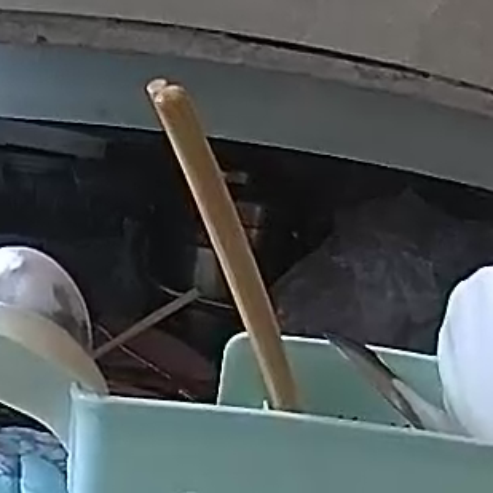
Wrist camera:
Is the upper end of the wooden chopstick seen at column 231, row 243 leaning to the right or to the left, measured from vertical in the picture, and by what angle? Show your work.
Ends: upper column 159, row 79; lower column 290, row 413
Result: left by 21 deg
